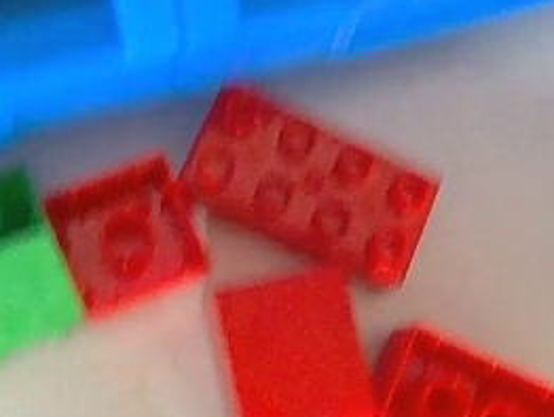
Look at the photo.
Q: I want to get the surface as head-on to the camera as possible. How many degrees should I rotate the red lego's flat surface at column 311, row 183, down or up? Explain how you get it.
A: Normal (right, down, forward): (0.15, -0.15, -0.98)
Result: turn it down by 11°
